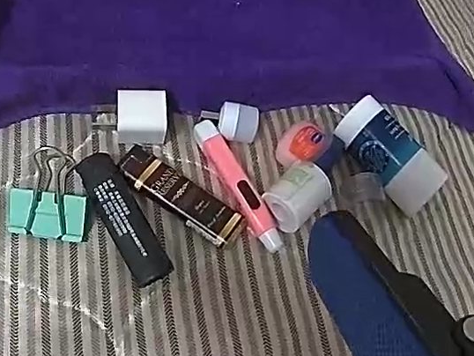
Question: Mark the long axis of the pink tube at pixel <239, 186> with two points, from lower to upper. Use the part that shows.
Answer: <279, 250> and <198, 122>

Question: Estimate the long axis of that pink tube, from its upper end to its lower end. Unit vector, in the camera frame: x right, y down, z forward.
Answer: (0.52, 0.80, -0.29)

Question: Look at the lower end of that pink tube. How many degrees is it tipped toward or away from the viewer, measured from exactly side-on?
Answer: Toward the viewer by 16°.

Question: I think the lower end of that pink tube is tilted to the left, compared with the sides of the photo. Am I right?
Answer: Nope.

